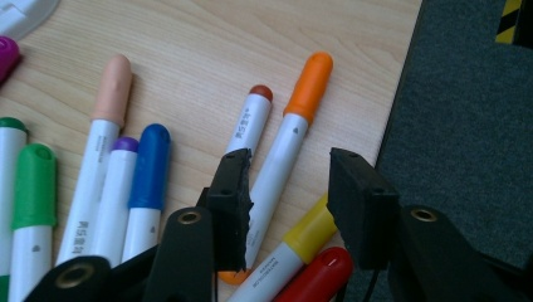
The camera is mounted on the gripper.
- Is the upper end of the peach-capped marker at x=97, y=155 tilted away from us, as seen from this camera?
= yes
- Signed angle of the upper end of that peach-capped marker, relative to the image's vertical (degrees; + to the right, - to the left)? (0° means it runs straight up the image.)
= 14
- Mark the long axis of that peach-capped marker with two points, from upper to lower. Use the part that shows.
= x=122, y=55 and x=70, y=264
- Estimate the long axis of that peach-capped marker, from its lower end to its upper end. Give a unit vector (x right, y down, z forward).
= x=0.02, y=-0.94, z=0.34
